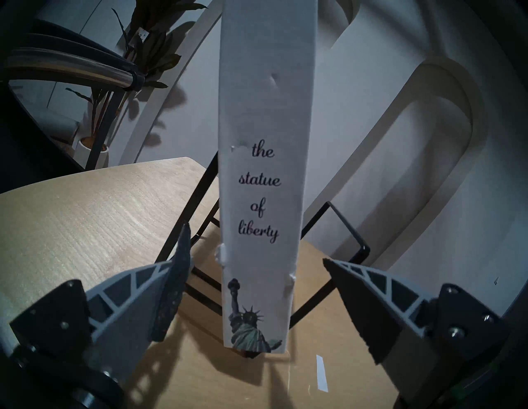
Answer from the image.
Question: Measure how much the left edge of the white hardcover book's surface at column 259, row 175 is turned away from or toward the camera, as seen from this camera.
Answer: Away by 5°.

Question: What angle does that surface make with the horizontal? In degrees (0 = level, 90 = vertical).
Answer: 90°.

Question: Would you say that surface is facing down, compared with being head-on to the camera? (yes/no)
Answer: Yes.

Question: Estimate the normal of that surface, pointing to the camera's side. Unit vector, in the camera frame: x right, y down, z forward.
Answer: (-0.06, 0.31, -0.95)

